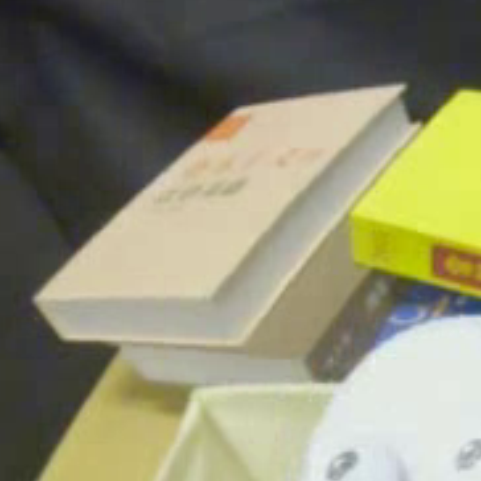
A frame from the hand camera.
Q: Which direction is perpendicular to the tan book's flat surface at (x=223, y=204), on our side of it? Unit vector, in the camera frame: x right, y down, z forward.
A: (-0.38, -0.82, -0.43)
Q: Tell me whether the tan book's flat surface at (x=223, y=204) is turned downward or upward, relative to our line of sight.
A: upward
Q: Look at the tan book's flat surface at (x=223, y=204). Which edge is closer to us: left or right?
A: the right edge
